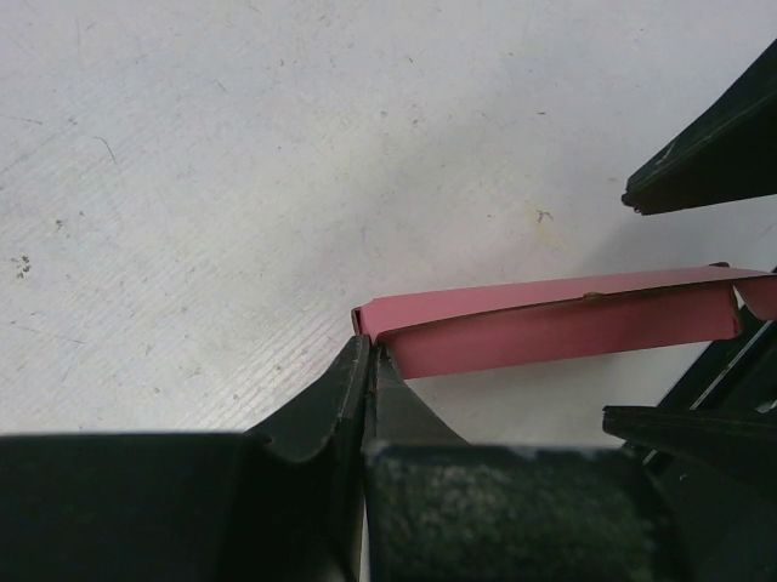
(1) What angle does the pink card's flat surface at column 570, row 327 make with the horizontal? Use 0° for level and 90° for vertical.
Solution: 21°.
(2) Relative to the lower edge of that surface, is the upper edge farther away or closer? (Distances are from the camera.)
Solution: Closer.
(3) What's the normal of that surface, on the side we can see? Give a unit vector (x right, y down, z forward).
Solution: [0.07, 0.14, -0.99]
